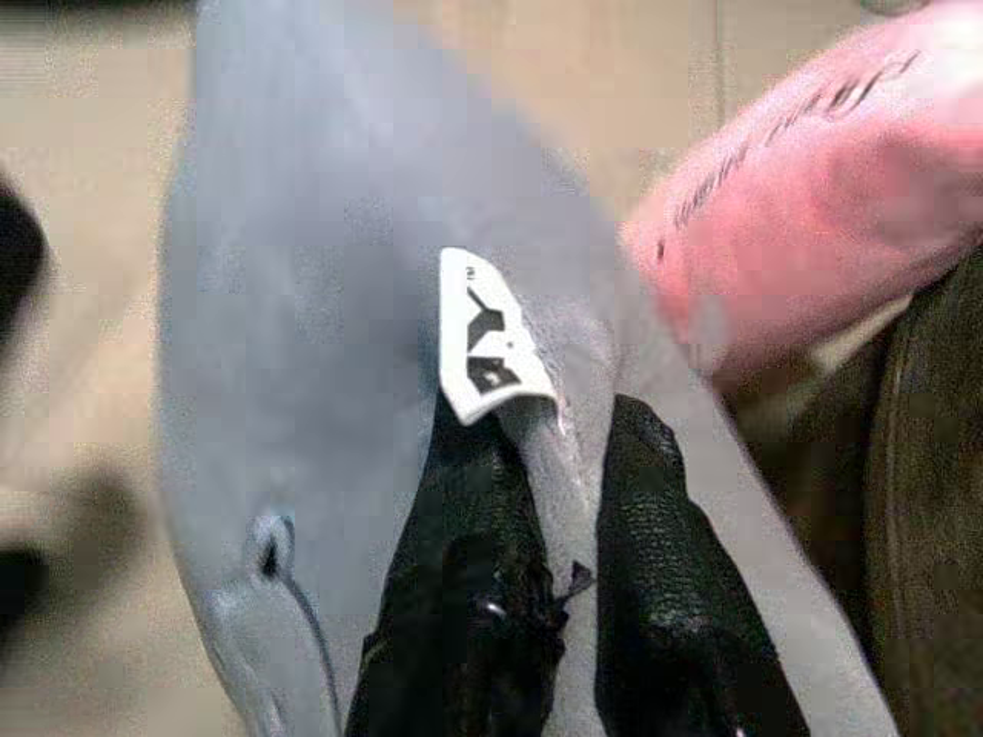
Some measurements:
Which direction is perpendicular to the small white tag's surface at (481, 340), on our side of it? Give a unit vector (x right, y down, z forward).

x=0.05, y=-0.68, z=-0.73

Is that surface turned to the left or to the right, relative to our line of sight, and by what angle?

to the right by 3 degrees

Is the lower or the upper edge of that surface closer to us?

the lower edge

